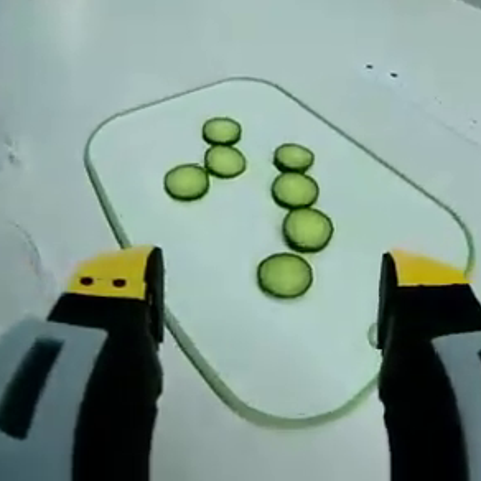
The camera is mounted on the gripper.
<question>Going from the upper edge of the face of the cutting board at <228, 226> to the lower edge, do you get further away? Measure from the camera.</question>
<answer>No.</answer>
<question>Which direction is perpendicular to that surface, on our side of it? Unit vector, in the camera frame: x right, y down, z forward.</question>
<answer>x=0.02, y=-0.53, z=-0.85</answer>
